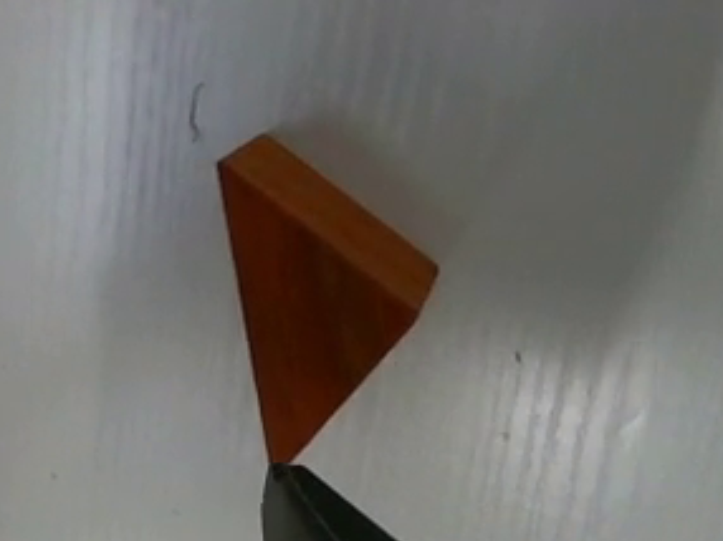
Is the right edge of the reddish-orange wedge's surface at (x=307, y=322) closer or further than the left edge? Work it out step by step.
Normal (right, down, forward): x=-0.18, y=0.25, z=-0.95
Result: closer
